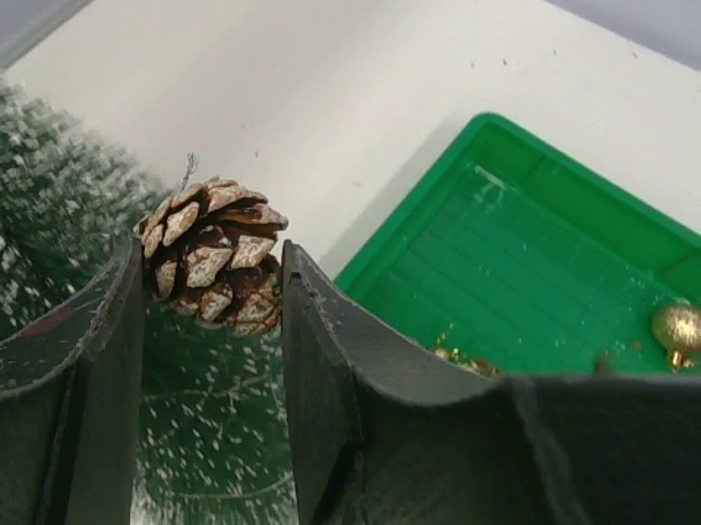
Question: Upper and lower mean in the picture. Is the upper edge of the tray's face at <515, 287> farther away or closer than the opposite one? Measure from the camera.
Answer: farther away

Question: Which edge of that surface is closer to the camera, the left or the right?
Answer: left

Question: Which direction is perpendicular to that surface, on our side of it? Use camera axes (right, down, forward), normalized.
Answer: x=0.13, y=-0.35, z=-0.93

